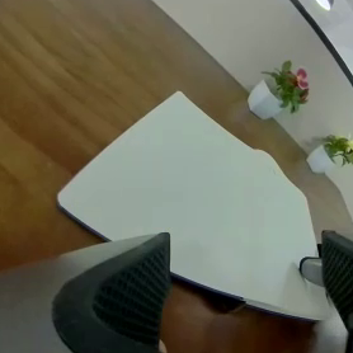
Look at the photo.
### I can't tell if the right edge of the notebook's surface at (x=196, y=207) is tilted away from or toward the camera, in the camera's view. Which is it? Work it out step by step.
Normal (right, down, forward): x=0.47, y=-0.51, z=-0.72
Result: Away.

